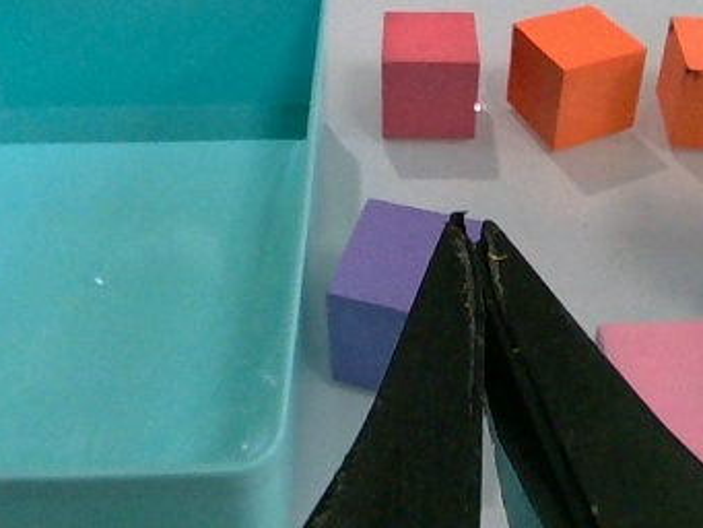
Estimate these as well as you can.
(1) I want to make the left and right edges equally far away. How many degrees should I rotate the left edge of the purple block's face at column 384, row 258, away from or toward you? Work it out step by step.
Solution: Normal (right, down, forward): x=-0.01, y=-0.68, z=-0.73
Result: Turn it 1° away from me.
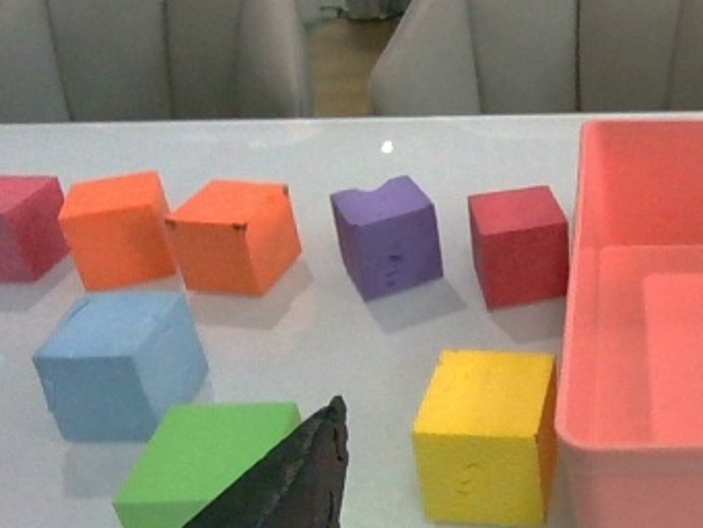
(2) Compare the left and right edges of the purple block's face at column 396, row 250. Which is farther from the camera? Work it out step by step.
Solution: Normal (right, down, forward): x=0.28, y=0.48, z=-0.83
Result: The right edge.
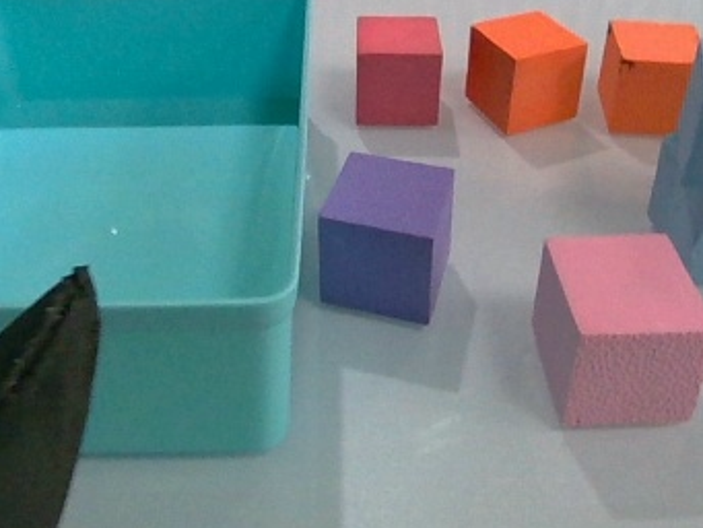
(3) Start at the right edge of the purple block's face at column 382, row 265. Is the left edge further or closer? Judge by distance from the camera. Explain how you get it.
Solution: Normal (right, down, forward): x=-0.26, y=0.67, z=-0.70
Result: Further.
